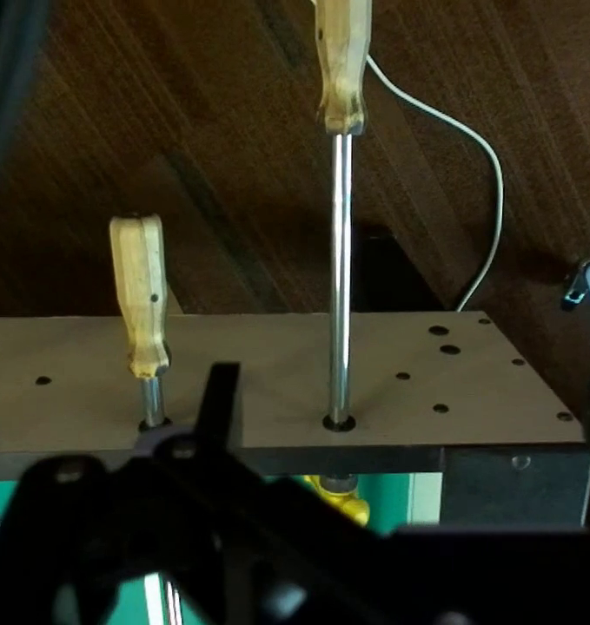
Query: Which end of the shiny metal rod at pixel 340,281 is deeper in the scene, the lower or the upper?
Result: lower
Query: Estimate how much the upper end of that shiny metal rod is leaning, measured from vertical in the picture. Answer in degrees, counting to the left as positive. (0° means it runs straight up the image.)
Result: -1
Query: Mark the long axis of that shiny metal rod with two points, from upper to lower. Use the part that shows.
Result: 342,134 and 339,424
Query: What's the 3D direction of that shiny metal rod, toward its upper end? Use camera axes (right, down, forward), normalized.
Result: x=-0.02, y=-0.93, z=-0.38
